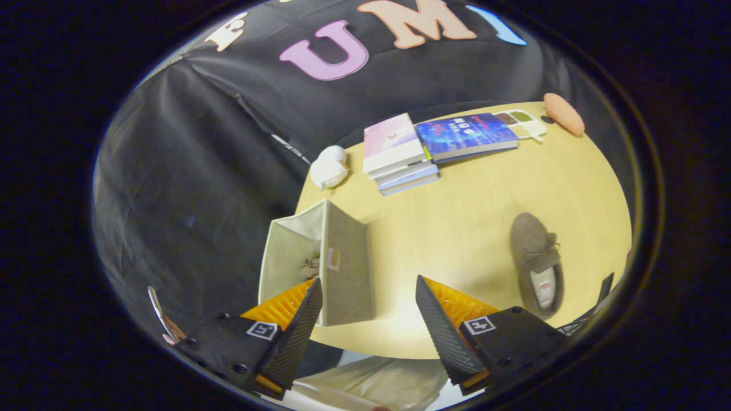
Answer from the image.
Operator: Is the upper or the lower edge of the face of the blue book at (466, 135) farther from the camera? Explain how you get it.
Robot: Normal (right, down, forward): [-0.40, -0.51, -0.76]
Result: upper
